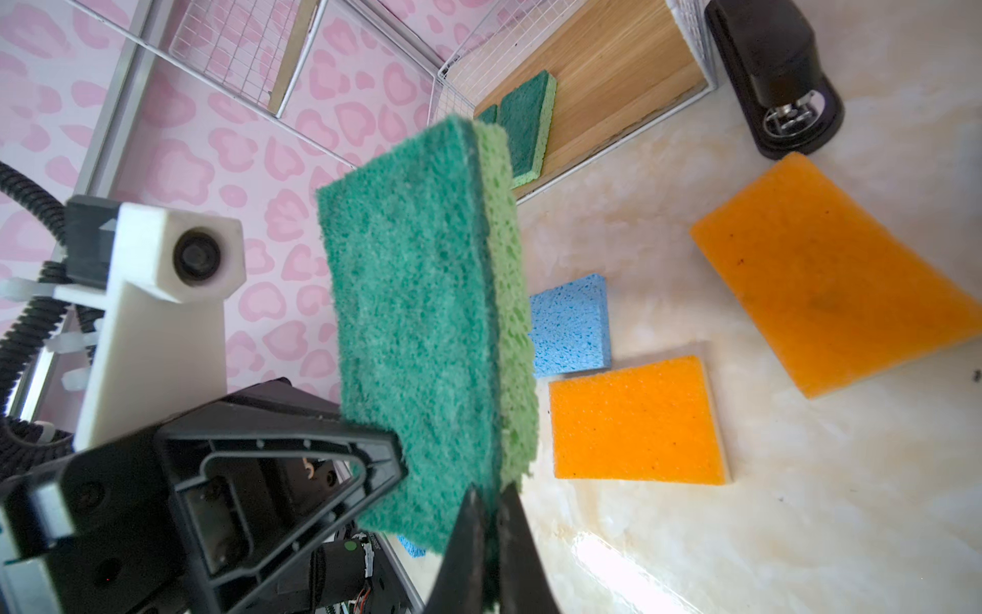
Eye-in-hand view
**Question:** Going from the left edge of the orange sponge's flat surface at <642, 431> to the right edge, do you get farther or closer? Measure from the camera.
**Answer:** Closer

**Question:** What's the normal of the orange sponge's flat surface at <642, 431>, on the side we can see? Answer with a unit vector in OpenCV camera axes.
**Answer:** x=-0.72, y=-0.26, z=-0.64

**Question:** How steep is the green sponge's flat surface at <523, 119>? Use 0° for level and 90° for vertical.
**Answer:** 1°

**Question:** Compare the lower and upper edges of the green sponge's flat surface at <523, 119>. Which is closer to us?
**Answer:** Lower

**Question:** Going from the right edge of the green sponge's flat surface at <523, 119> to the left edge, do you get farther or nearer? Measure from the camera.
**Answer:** Farther

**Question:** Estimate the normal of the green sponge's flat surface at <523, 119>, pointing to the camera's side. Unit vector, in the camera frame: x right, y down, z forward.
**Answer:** x=-0.72, y=-0.27, z=-0.64

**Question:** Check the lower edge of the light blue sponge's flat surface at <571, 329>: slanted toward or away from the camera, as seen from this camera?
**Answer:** Toward

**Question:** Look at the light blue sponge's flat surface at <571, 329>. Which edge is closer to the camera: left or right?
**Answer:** Right

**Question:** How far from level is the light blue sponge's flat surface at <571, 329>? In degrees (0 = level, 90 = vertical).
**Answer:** 1°

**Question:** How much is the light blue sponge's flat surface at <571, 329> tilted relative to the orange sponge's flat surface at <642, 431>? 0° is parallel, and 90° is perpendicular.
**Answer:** 1°

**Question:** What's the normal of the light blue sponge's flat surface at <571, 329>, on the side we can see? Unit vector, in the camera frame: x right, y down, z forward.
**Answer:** x=-0.72, y=-0.25, z=-0.65

